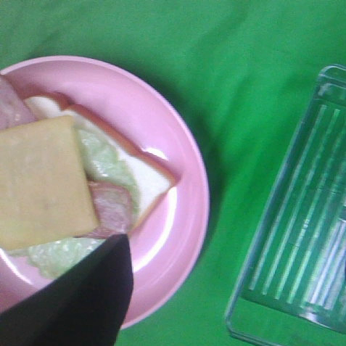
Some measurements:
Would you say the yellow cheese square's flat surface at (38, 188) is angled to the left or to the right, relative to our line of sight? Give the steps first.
Normal (right, down, forward): (-0.25, 0.18, -0.95)
Result: left
